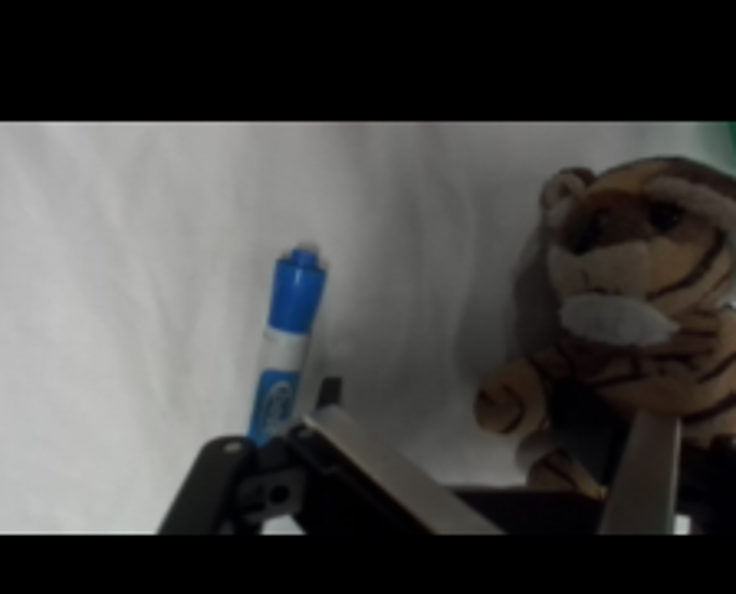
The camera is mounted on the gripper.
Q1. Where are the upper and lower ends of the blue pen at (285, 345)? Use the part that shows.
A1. (305, 249) and (264, 445)

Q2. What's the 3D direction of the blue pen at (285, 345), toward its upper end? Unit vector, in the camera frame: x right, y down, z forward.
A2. (0.24, -0.96, -0.15)

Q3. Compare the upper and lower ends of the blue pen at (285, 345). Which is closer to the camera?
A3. The upper end

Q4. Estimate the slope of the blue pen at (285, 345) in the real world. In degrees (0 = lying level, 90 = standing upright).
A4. 0 degrees

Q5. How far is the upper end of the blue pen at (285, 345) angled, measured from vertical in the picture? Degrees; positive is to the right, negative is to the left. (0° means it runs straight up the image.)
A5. 12

